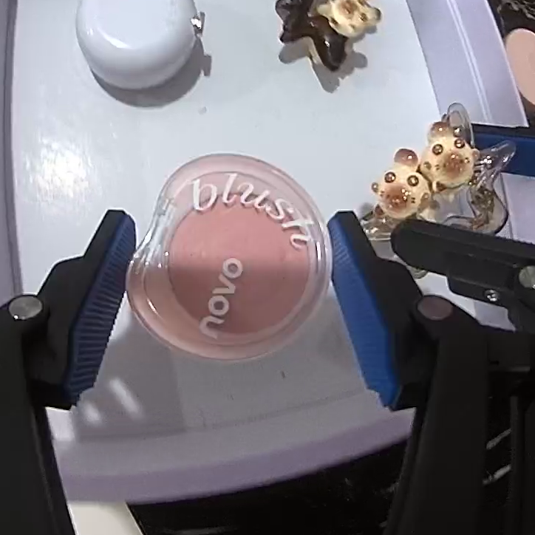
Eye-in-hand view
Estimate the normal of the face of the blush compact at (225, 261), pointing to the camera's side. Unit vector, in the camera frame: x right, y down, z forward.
(0.25, 0.01, -0.97)
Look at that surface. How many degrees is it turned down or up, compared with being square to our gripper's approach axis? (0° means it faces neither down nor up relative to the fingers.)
up by 36 degrees
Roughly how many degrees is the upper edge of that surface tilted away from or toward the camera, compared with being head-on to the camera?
0 degrees
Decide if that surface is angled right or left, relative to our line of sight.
right
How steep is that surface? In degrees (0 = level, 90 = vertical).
1 degree
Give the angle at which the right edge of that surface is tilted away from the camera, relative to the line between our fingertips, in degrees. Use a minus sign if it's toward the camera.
10
